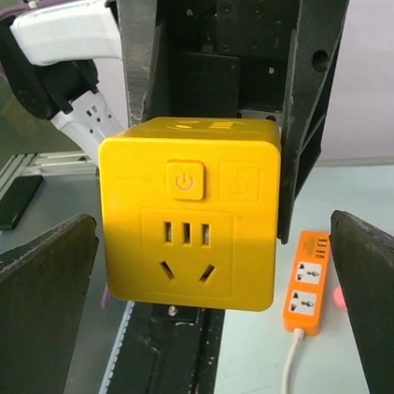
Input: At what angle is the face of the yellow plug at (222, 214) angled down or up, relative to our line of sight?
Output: 18 degrees down
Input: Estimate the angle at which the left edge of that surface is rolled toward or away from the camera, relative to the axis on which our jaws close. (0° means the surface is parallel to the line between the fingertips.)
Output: 7 degrees away from the camera
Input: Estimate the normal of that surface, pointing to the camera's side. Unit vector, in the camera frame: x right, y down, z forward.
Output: x=-0.17, y=0.27, z=-0.95
